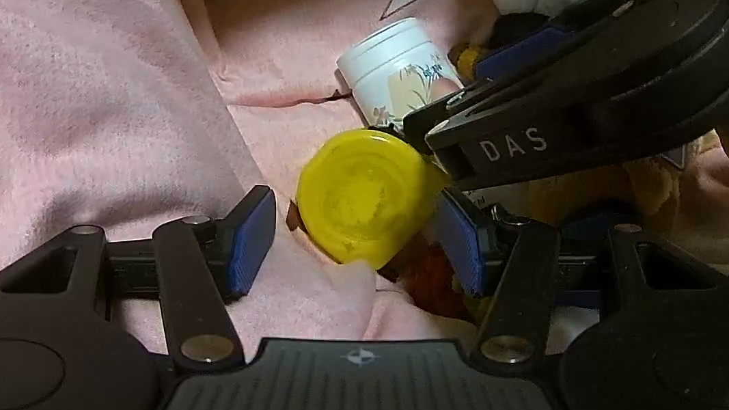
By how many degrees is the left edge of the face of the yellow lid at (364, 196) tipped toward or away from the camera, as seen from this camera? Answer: Away by 6°
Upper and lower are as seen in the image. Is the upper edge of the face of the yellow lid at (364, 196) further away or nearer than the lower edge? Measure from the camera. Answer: Nearer
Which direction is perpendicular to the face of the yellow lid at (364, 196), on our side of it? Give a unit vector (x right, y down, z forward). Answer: (-0.09, 0.17, -0.98)
